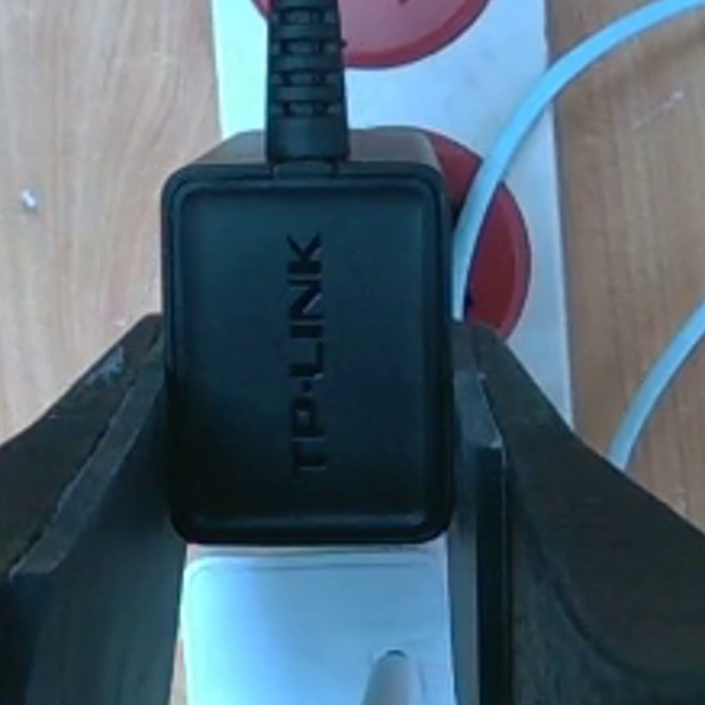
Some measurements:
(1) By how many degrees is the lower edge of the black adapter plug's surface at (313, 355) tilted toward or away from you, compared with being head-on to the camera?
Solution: away from me by 11 degrees
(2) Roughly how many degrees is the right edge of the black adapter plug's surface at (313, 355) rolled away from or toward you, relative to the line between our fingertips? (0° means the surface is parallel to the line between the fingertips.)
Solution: toward me by 2 degrees
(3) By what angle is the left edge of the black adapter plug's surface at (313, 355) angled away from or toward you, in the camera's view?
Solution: away from me by 4 degrees
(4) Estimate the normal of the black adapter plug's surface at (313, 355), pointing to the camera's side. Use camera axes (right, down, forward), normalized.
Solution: x=-0.05, y=0.18, z=-0.98
